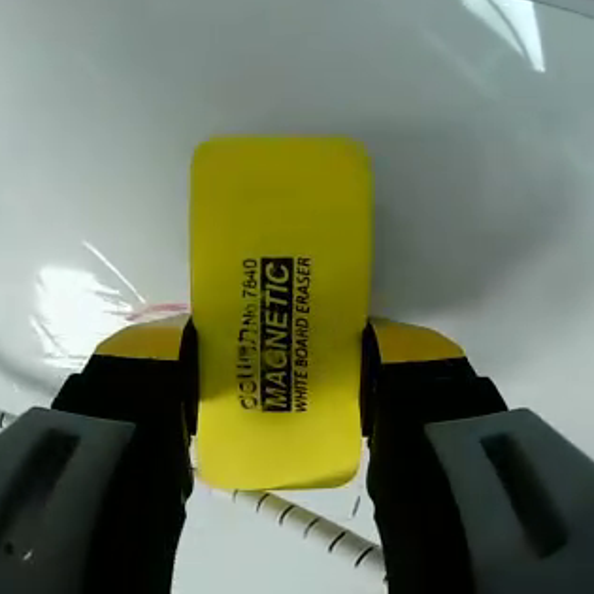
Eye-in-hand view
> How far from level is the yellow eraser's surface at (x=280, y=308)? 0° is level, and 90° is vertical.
2°
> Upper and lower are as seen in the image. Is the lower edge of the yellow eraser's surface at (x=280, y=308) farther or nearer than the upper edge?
farther
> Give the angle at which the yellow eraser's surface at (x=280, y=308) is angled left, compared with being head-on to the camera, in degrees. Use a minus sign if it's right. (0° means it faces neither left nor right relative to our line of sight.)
0
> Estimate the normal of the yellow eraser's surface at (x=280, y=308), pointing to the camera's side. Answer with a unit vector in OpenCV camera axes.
x=0.04, y=0.20, z=-0.98
